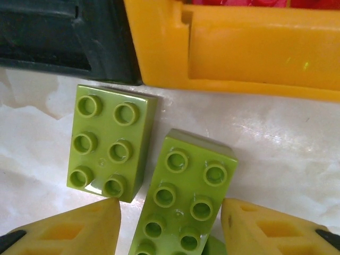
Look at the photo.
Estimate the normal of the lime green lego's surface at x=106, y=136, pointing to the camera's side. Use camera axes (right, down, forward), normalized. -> (-0.16, 0.14, -0.98)
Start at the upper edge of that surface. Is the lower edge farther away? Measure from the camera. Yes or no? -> yes
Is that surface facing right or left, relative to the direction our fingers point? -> left
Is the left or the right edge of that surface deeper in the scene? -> the left edge
